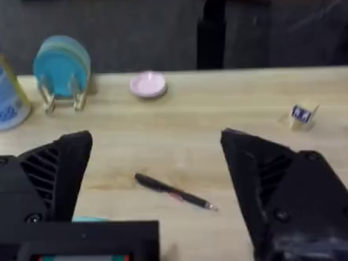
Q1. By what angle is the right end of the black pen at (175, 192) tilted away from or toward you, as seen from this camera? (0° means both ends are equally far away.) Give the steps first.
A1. Ends: right (218, 209); left (134, 177)
Axis, left to right (right, down, forward): (0.92, 0.28, -0.28)
Result: 12° toward

